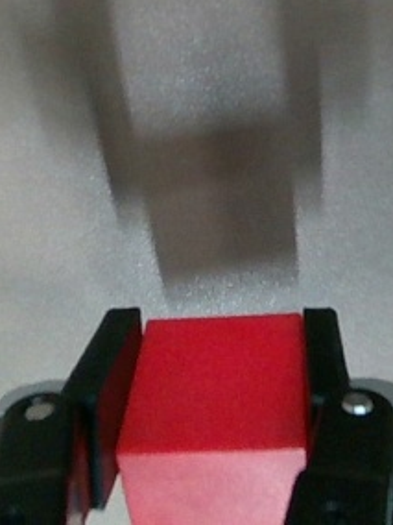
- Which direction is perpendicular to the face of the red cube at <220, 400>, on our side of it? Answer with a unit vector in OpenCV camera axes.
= [-0.08, -0.81, -0.58]
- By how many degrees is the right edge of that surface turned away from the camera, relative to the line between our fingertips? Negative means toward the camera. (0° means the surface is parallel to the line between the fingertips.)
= -2
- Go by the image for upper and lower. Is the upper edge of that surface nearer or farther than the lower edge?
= Farther.
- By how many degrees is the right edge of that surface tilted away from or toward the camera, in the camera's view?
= Toward by 6°.
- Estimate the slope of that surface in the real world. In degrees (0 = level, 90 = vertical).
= 86°.
